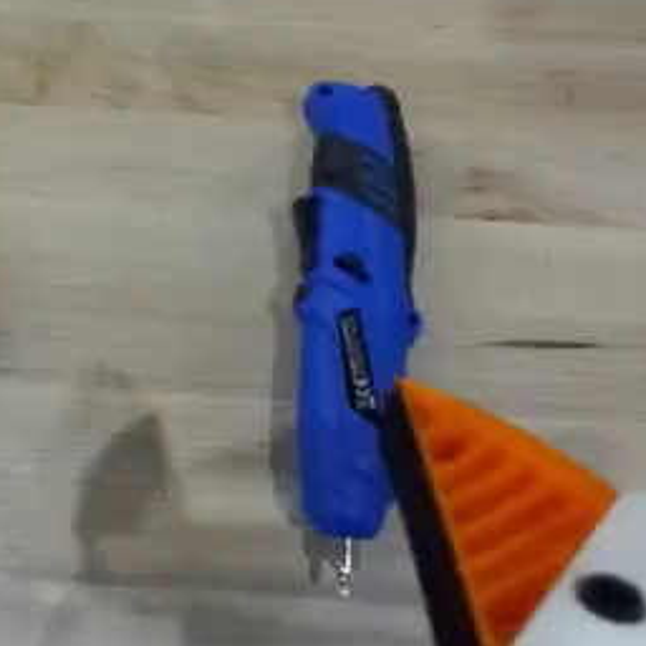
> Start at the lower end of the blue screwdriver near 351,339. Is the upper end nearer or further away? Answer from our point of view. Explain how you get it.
Ends: upper 369,84; lower 333,592
Axis, lower to upper (right, down, forward): (0.07, -0.97, 0.22)
Result: further away
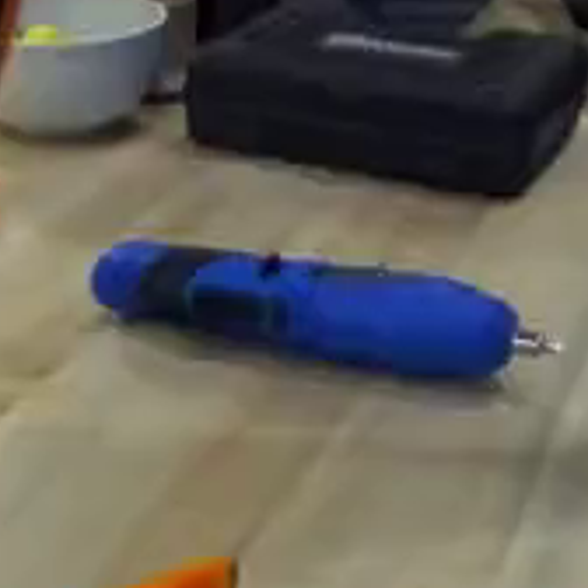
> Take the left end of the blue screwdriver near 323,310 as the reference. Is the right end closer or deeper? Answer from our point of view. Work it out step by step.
Ends: right 558,346; left 92,274
Axis, left to right (right, down, forward): (0.94, 0.14, -0.32)
Result: closer
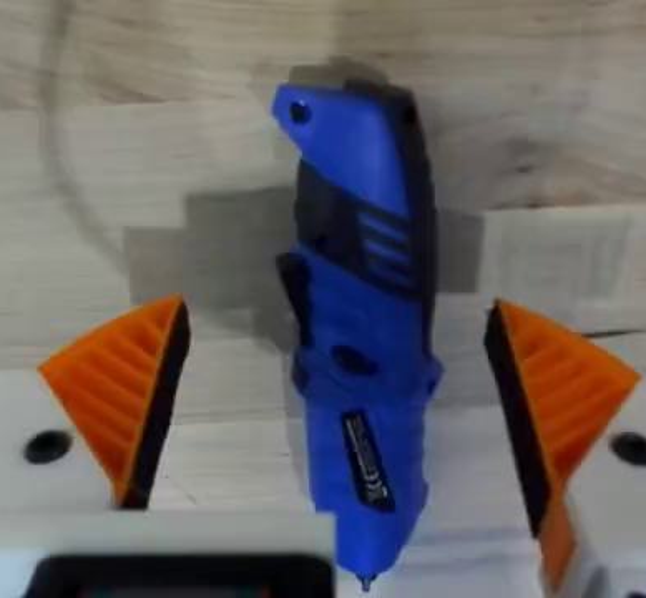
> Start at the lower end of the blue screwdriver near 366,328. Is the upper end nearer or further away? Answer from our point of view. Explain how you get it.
Ends: upper 366,80; lower 366,590
Axis, lower to upper (right, down, forward): (-0.03, -0.92, -0.40)
Result: nearer
